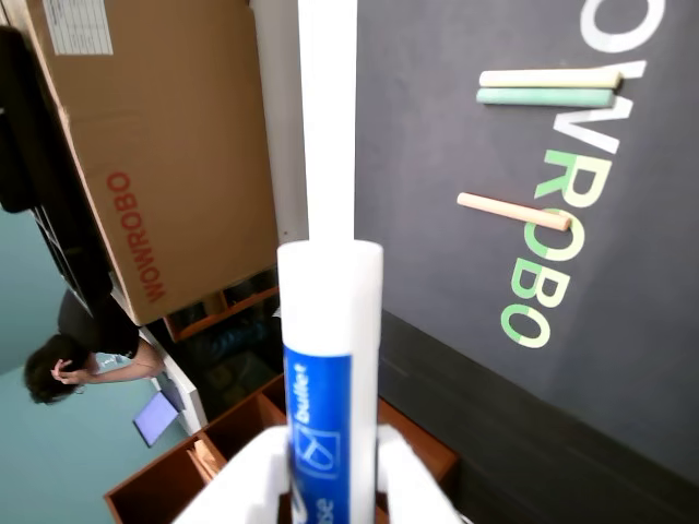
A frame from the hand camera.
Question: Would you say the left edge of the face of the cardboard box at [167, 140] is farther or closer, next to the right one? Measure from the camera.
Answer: Closer

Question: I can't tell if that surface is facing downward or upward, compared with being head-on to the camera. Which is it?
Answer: Down

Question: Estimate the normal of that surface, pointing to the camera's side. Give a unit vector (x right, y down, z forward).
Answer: x=0.71, y=0.38, z=-0.60

